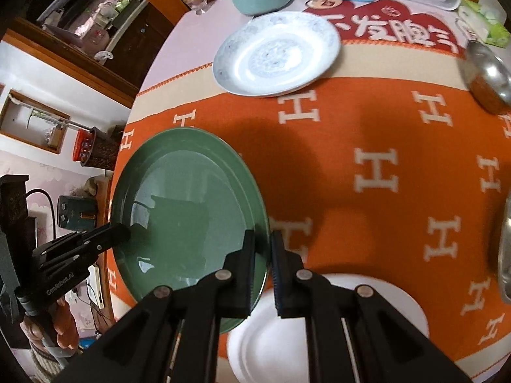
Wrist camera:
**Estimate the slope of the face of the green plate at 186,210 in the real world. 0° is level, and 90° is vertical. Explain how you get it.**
Normal (right, down, forward): [-0.37, -0.06, -0.93]
Up: [-0.37, -0.15, -0.92]
Result: 5°

